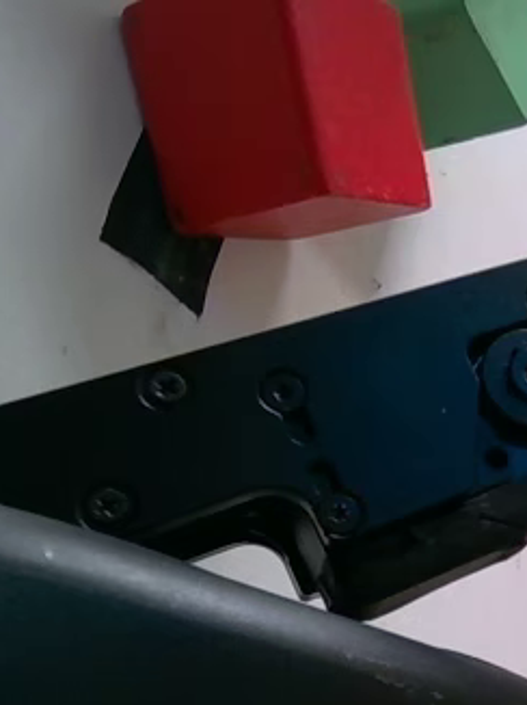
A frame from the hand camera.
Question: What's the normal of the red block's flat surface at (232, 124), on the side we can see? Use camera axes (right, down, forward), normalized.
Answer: [-0.69, 0.15, -0.71]

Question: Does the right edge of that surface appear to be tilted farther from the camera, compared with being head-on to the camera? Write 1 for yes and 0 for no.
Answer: 0

